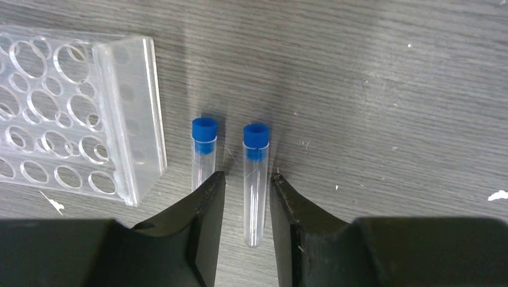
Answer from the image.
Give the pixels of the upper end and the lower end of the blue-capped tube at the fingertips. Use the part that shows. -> (x=256, y=123) and (x=253, y=247)
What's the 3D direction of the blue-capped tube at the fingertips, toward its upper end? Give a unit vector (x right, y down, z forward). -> (0.02, -0.85, -0.52)
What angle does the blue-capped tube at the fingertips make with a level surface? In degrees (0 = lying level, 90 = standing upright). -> 4°
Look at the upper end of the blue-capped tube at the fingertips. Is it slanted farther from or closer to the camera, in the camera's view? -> closer
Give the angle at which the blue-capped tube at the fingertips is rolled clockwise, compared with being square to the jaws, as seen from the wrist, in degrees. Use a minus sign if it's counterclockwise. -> 1
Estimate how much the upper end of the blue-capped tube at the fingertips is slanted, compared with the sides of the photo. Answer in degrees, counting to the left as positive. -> -2
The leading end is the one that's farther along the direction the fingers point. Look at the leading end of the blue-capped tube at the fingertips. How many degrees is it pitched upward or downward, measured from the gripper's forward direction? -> up by 72°
